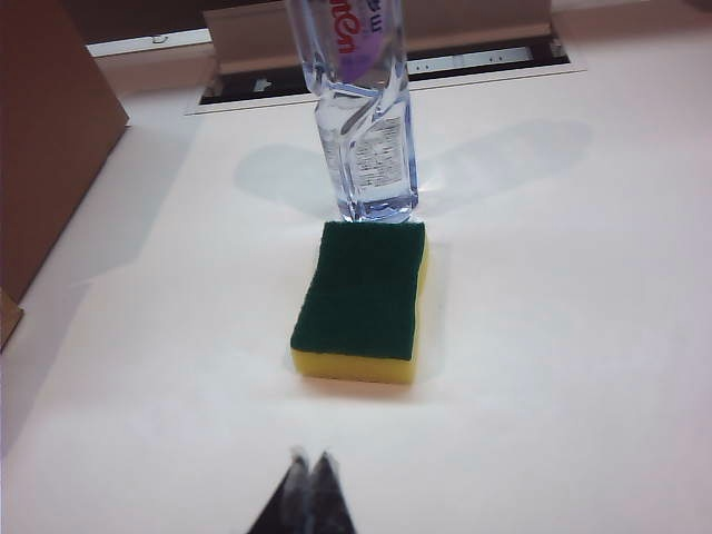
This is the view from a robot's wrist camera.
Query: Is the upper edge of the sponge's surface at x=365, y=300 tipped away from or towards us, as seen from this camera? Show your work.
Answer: Normal (right, down, forward): x=-0.13, y=-0.63, z=-0.77
Result: away
